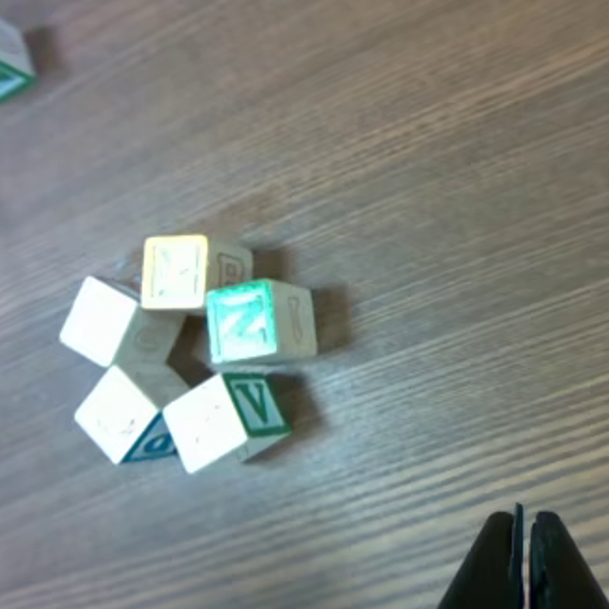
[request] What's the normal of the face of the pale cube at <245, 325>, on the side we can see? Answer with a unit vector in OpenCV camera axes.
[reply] x=-0.51, y=-0.12, z=-0.85
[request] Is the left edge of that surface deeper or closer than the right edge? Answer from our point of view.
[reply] Deeper
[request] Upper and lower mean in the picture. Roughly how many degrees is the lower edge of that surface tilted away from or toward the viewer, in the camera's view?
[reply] Toward by 6°
